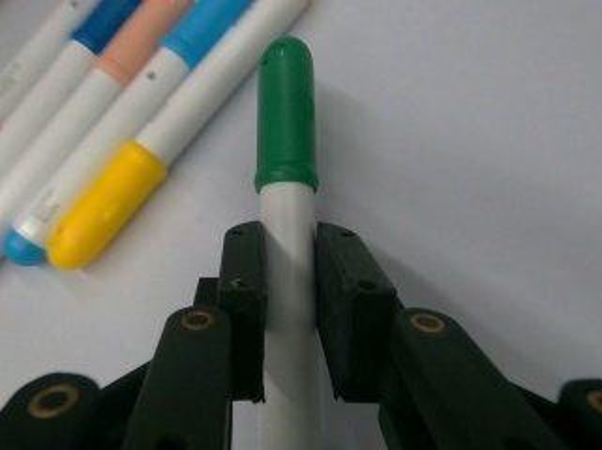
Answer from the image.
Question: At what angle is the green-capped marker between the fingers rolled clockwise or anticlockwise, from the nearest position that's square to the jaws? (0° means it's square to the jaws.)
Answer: 4° clockwise

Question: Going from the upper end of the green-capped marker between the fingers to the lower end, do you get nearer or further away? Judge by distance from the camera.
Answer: nearer

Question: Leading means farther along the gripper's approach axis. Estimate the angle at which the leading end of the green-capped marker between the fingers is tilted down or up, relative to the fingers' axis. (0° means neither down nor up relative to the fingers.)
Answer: 57° up

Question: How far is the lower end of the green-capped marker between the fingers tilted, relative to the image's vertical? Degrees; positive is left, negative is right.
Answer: 2

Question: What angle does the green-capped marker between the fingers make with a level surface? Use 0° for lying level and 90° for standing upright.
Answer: 0°

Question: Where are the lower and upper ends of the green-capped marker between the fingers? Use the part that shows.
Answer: (284, 191) and (290, 38)

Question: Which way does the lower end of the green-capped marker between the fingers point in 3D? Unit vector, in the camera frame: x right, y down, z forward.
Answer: (-0.02, 0.96, -0.28)

